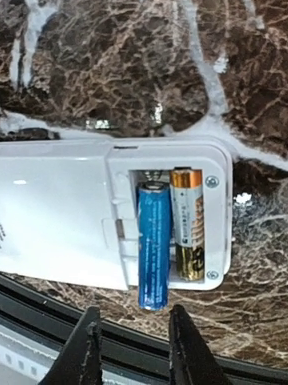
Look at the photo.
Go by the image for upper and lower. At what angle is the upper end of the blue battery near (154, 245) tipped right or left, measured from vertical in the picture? 0°
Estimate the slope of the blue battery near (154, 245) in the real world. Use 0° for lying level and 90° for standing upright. 17°
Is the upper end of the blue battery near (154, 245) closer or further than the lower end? Closer
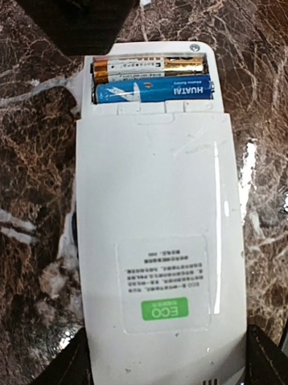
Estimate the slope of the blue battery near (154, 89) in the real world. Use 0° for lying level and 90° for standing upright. 2°
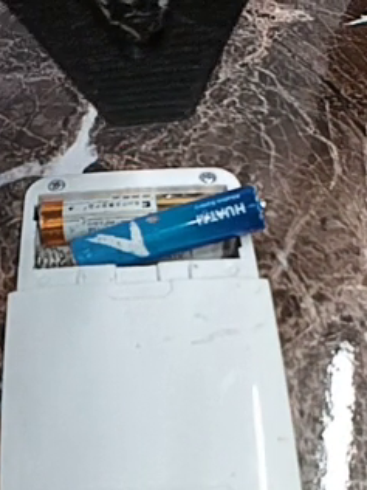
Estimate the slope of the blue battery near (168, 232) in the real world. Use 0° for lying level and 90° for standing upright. 11°
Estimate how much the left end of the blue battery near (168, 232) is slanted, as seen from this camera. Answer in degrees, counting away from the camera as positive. 2
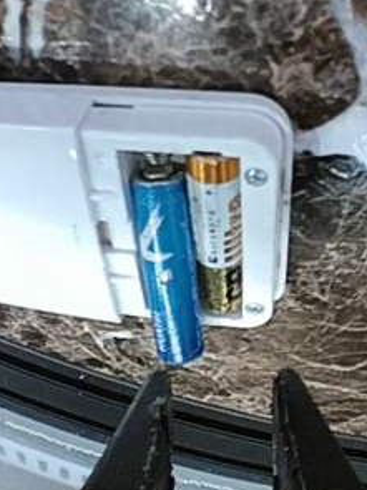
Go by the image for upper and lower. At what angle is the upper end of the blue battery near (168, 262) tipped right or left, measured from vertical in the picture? 9° left
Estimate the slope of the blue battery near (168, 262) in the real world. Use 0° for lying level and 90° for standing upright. 12°
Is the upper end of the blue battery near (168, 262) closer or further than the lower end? Closer
